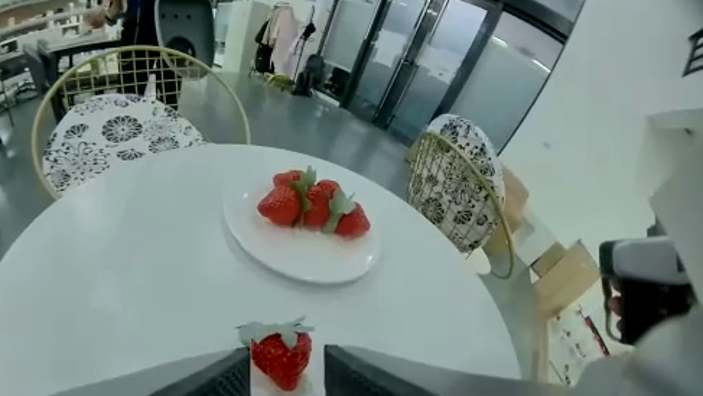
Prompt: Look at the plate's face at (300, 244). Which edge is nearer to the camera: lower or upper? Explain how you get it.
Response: Normal (right, down, forward): x=0.43, y=-0.76, z=-0.48
Result: The lower edge.

